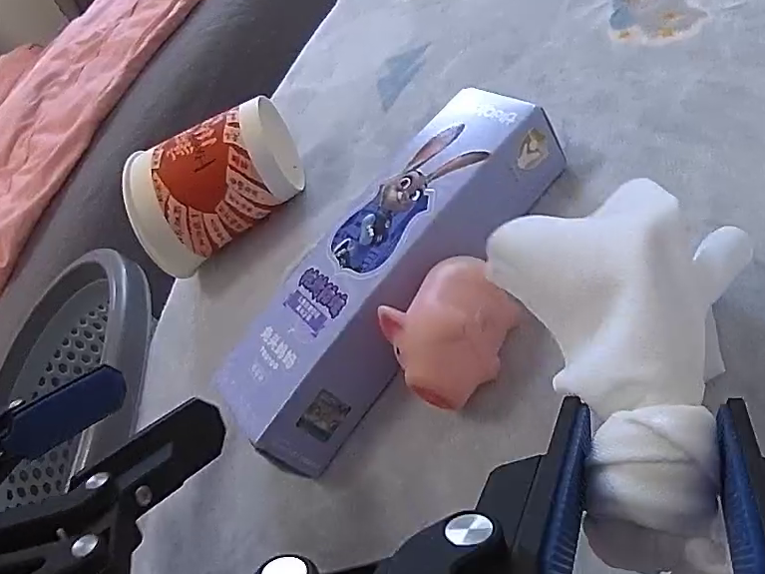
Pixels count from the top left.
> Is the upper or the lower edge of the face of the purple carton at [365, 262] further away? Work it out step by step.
Normal (right, down, forward): x=-0.54, y=-0.54, z=-0.65
Result: Upper
